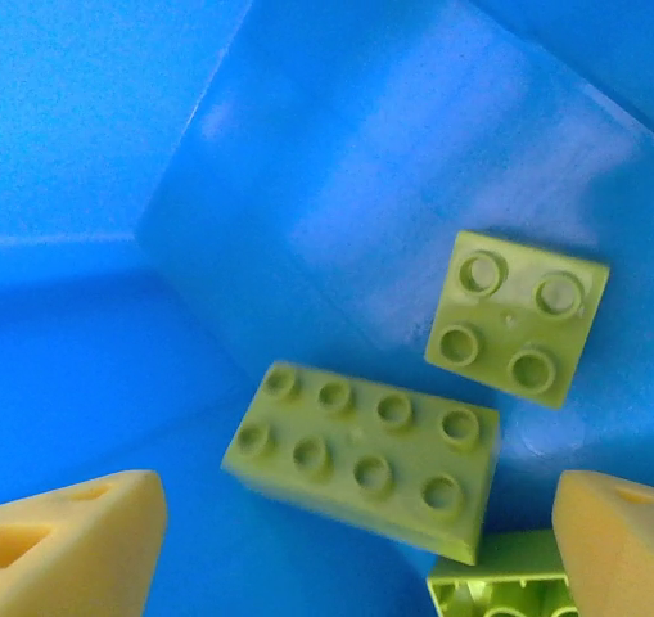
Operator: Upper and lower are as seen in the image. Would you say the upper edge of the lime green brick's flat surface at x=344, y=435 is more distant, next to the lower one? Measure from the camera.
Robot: yes
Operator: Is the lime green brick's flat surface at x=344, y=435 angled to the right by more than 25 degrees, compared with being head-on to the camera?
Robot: no
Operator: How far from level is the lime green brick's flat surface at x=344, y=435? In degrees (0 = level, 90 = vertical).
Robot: 41 degrees
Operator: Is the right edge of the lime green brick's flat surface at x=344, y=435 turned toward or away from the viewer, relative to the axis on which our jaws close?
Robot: toward the viewer
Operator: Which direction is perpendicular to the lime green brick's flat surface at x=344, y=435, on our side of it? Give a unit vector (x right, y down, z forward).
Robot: [-0.28, -0.48, -0.83]
